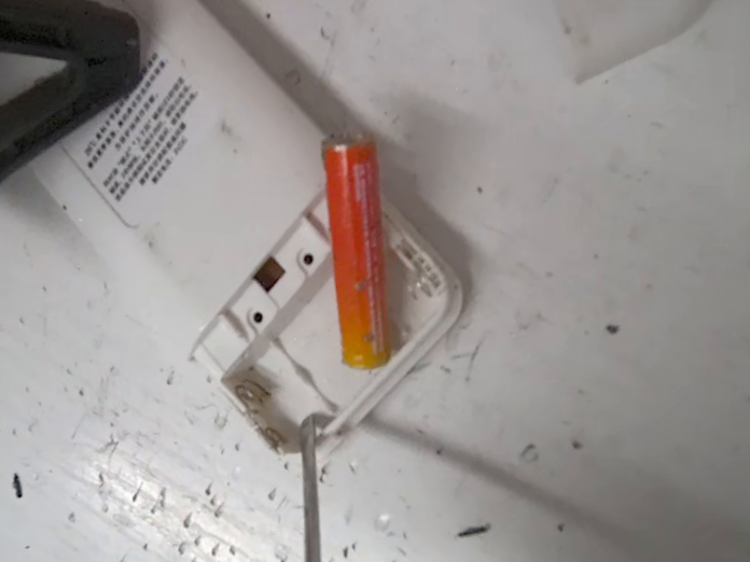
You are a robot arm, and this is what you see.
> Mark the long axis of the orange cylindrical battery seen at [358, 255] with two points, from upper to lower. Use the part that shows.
[347, 134] and [369, 369]
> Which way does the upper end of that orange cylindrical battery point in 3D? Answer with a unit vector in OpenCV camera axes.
x=-0.09, y=-0.96, z=-0.26
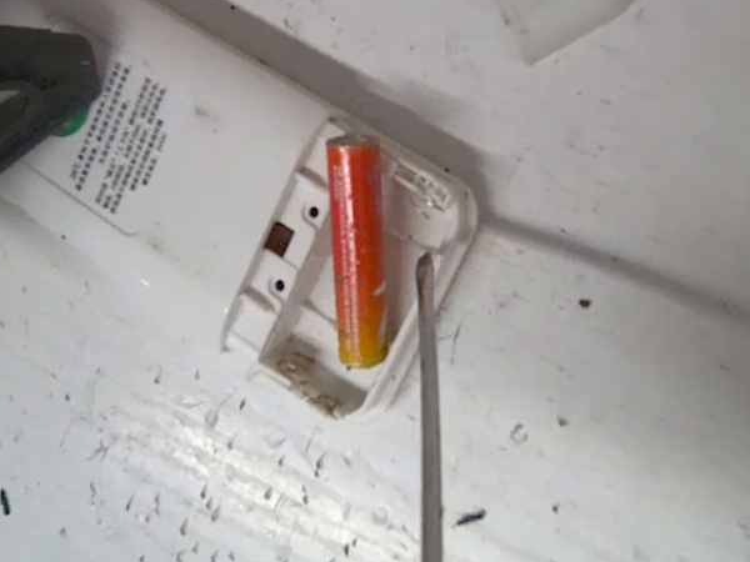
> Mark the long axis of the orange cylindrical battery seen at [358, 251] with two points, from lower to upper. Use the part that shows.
[363, 368] and [353, 135]
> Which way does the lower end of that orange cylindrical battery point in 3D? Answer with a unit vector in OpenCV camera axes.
x=0.04, y=0.96, z=0.28
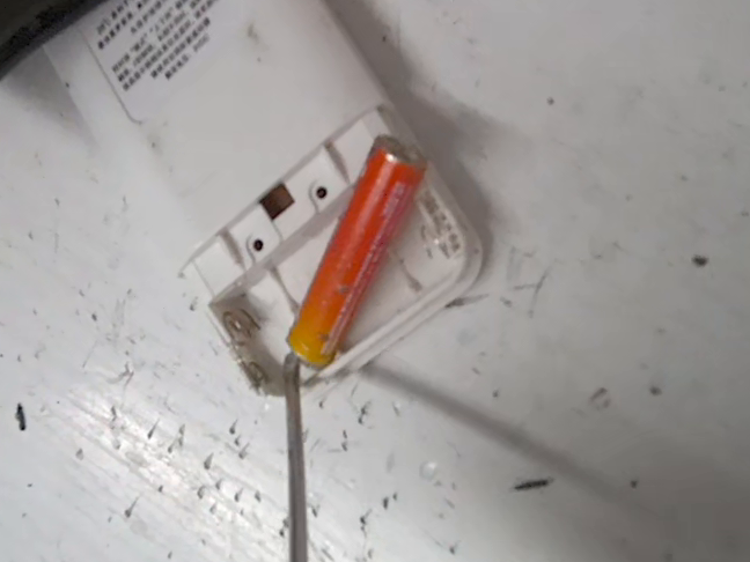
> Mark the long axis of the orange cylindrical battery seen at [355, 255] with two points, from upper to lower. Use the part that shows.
[406, 144] and [305, 363]
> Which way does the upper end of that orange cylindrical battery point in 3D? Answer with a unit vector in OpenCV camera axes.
x=0.43, y=-0.84, z=-0.32
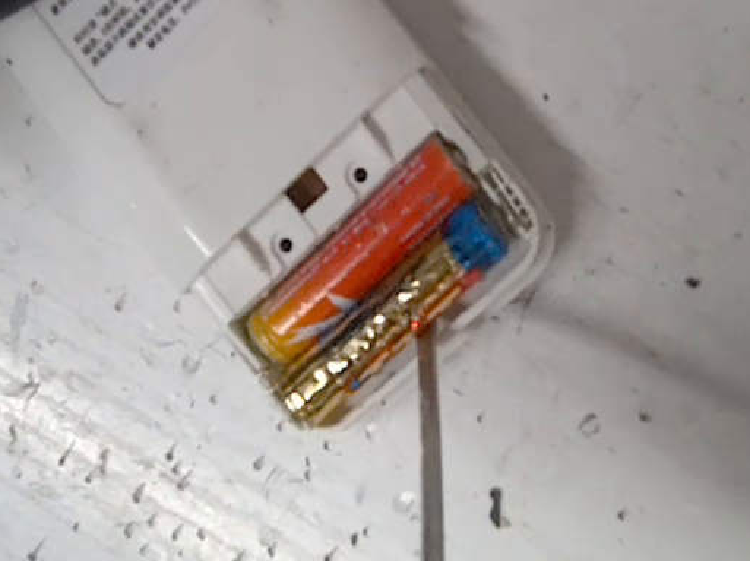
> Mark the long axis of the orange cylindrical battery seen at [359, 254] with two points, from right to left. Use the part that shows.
[458, 157] and [259, 352]
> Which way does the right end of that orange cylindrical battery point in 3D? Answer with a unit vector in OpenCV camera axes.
x=0.73, y=-0.67, z=-0.16
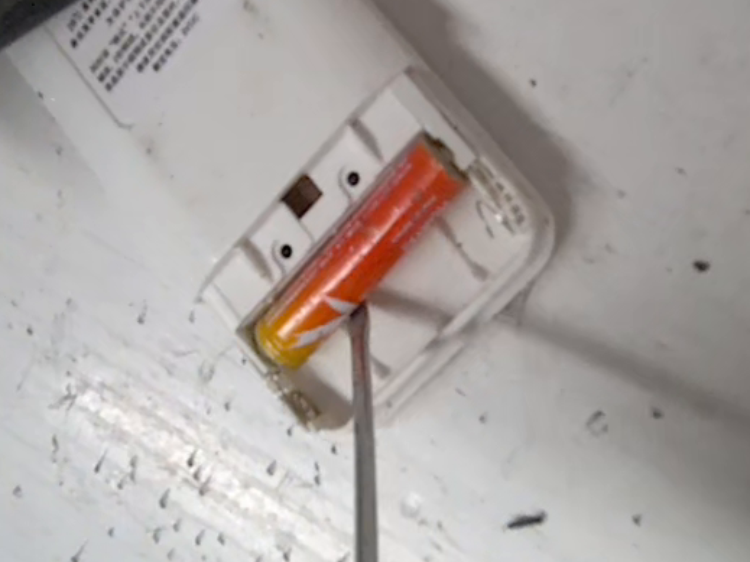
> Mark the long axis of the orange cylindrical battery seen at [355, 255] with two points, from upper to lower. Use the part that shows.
[444, 151] and [266, 360]
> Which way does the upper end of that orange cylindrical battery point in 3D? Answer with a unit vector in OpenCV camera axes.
x=0.65, y=-0.70, z=-0.29
